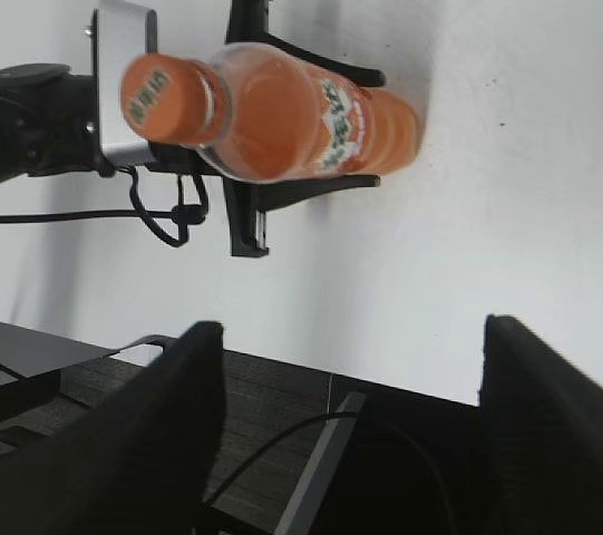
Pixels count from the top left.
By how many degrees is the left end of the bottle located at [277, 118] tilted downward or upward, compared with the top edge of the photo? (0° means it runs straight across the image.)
11° up

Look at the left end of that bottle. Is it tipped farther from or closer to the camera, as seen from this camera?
closer

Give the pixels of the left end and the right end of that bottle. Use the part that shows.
[121, 88] and [417, 145]

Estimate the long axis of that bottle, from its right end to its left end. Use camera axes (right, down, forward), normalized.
x=-0.62, y=0.10, z=-0.78

